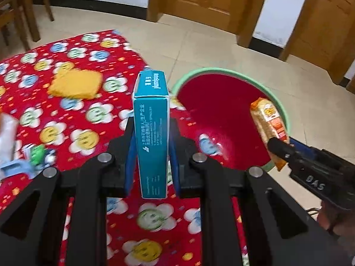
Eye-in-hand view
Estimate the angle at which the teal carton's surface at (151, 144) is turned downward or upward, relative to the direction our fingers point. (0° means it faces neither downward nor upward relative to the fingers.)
Upward by 1°

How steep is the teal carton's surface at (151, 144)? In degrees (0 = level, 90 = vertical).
62°

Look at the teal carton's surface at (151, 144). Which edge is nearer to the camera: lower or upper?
The upper edge

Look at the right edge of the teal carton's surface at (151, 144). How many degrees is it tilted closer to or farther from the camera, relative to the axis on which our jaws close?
Closer to the camera by 2°

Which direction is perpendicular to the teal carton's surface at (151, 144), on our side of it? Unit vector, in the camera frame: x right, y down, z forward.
x=0.09, y=0.53, z=-0.84

